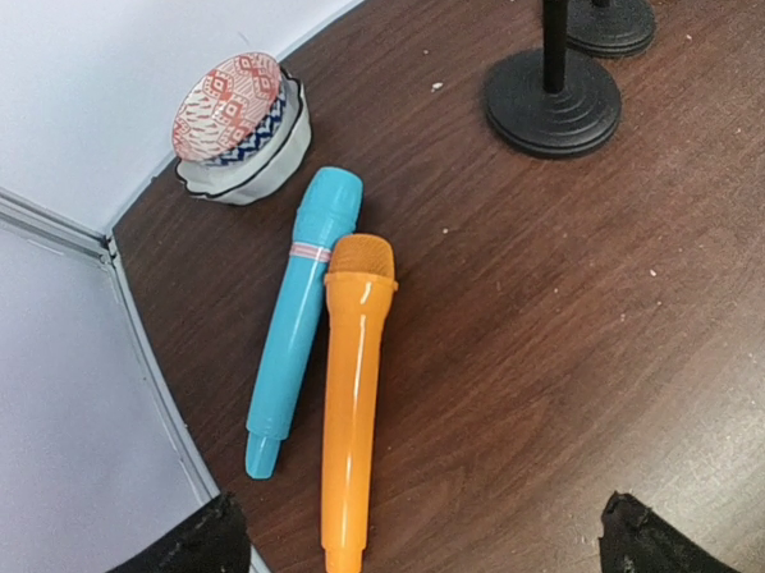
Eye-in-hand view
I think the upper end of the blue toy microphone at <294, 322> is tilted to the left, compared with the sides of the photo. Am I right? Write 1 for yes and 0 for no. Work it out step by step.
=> Ends: upper <339, 169>; lower <259, 479>
Result: 0
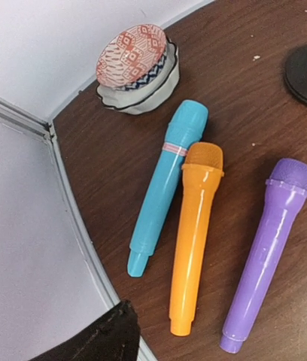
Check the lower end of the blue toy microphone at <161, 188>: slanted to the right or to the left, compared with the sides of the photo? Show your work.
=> Ends: lower <132, 276>; upper <196, 101>
Result: Left.
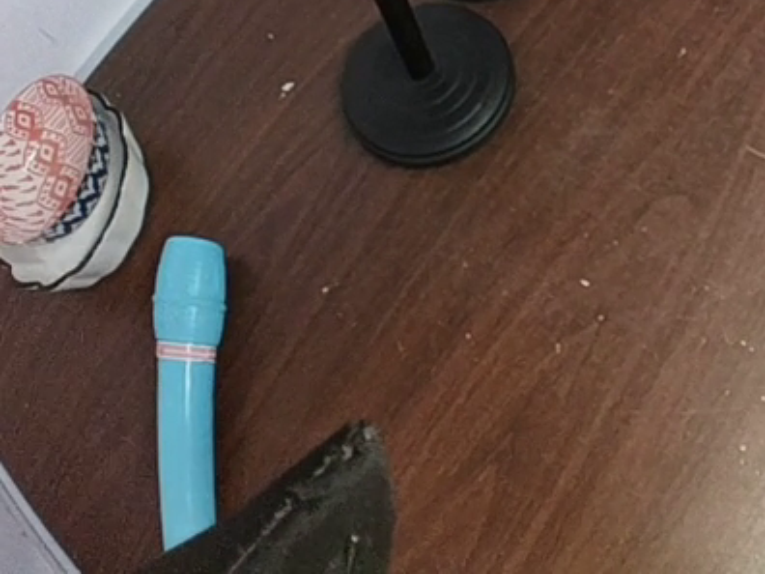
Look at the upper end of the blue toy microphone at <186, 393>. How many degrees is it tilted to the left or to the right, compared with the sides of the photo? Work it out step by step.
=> Ends: upper <193, 238>; lower <194, 551>
Result: 0°.
